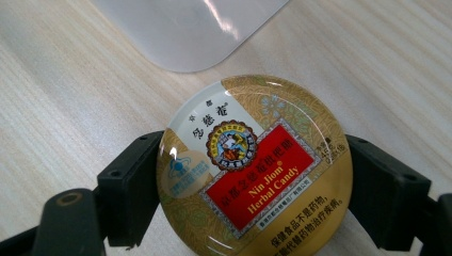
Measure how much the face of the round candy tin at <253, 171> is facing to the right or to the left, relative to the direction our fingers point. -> 2° to the left
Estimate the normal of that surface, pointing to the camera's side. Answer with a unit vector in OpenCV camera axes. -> (-0.02, -0.11, -0.99)
